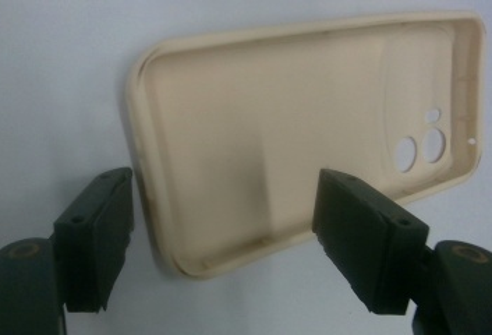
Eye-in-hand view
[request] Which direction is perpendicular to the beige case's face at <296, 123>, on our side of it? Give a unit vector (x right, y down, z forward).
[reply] (0.47, 0.13, -0.87)
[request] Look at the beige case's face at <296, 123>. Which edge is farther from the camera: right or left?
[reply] right
